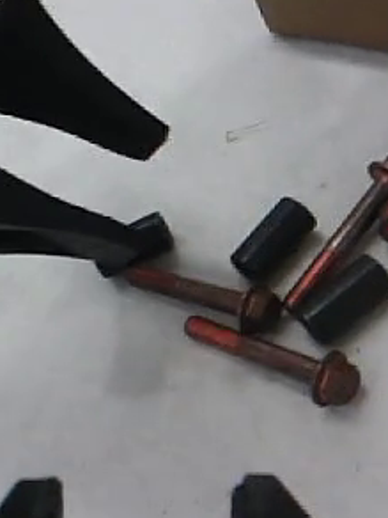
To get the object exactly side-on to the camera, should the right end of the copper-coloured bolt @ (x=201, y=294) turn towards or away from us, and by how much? Turn it 39 deg away from us
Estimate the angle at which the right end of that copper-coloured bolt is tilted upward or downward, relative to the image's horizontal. 17 deg down
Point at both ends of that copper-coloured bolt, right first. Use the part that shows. (x=280, y=318) and (x=124, y=270)
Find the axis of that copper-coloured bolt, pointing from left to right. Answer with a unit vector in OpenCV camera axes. x=0.74, y=0.20, z=-0.64
